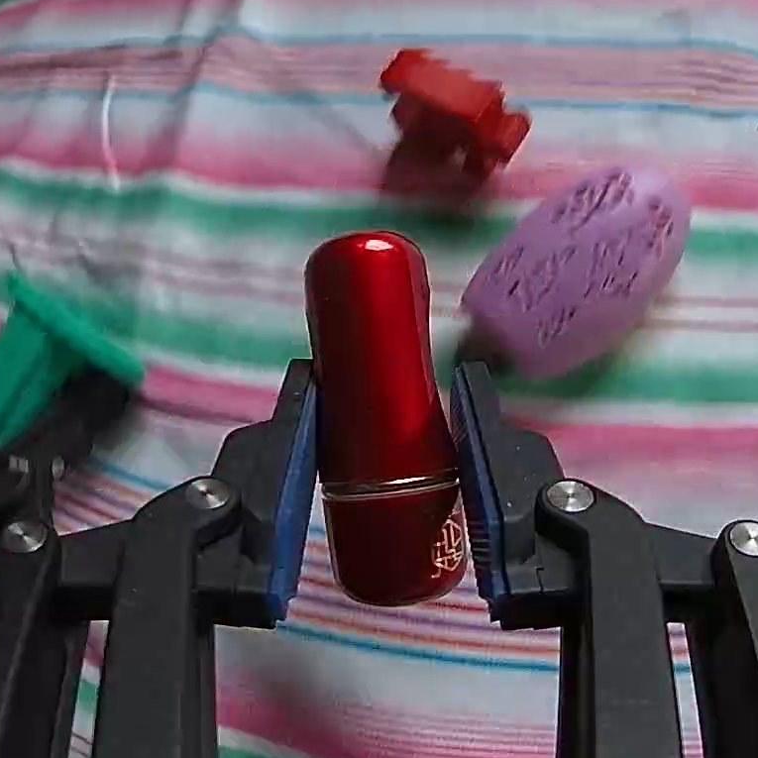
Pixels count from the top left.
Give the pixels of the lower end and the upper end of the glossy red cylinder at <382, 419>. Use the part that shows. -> <407, 605> and <358, 232>
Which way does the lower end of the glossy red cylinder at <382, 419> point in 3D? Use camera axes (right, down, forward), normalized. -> (0.13, 0.96, -0.24)
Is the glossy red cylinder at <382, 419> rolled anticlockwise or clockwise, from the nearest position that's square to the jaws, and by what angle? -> Anticlockwise by 10°.
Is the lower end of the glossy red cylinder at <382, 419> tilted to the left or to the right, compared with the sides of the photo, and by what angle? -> To the right by 8°.
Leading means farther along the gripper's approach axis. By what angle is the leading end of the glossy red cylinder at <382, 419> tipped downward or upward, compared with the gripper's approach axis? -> Upward by 46°.
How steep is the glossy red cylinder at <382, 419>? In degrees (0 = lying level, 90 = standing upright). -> 0°.
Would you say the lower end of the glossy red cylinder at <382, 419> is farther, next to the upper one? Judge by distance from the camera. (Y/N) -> N
